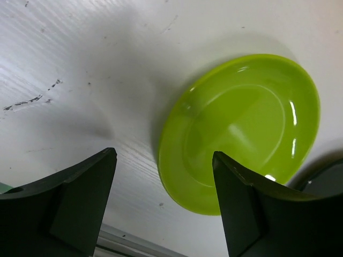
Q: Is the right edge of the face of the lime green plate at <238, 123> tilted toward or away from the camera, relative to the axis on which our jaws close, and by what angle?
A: away by 16°
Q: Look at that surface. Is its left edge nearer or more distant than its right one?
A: nearer
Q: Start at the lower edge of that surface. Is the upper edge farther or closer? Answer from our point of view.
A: closer
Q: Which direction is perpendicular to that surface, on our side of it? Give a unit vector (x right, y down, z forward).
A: [0.26, 0.41, -0.87]
